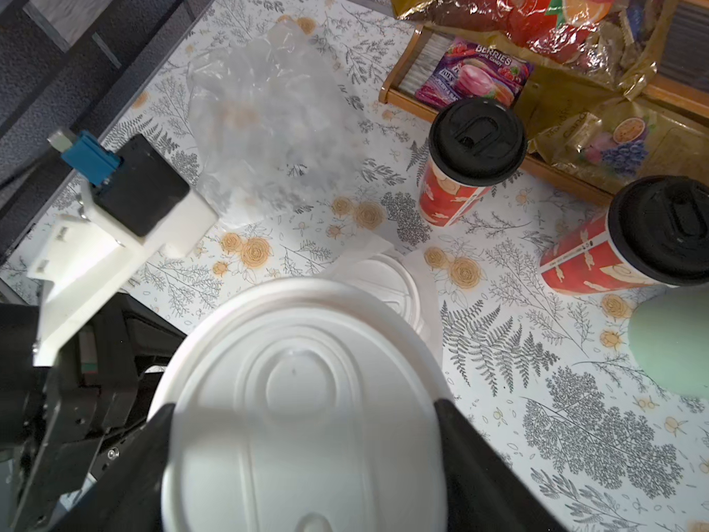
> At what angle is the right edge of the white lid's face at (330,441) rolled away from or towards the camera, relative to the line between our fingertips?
2 degrees towards.
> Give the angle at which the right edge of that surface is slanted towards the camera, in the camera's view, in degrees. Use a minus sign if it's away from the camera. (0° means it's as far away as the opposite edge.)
-2
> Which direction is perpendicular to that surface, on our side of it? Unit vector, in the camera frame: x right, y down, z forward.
x=0.10, y=-0.33, z=-0.94
